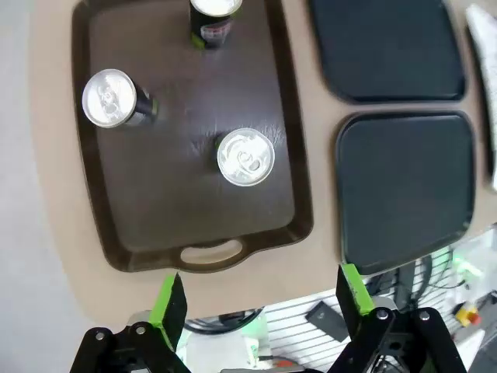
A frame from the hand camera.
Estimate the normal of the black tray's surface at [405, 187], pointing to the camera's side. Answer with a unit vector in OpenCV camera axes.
(0.17, 0.16, -0.97)

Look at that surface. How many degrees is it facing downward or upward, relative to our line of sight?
downward by 12°

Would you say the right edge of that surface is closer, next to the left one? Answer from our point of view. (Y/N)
N

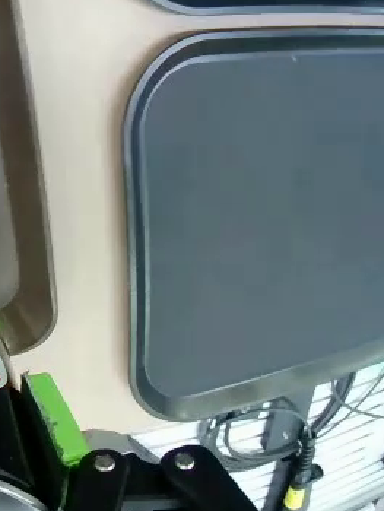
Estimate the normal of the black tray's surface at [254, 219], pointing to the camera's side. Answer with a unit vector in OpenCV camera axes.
(0.40, 0.41, -0.82)

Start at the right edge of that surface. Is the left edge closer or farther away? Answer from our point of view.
closer

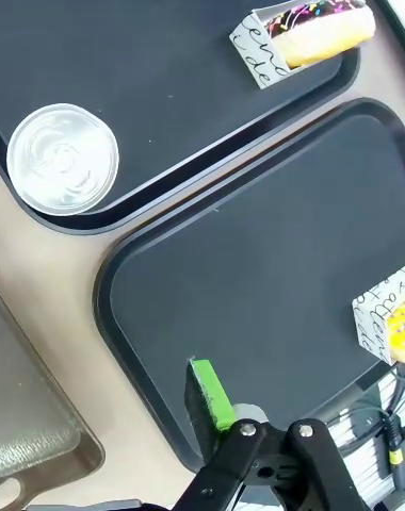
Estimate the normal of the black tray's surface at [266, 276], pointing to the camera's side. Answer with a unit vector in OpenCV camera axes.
(0.28, 0.18, -0.94)

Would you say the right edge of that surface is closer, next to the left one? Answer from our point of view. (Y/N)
N

